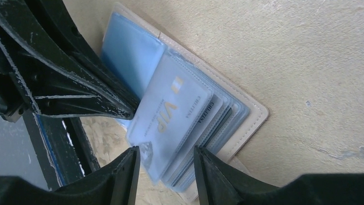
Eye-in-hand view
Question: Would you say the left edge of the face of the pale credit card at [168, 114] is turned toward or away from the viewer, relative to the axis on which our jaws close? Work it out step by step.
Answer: Normal (right, down, forward): x=-0.61, y=0.05, z=-0.79
Line between the fingertips: x=1.00, y=0.00, z=0.07
Result: Away.

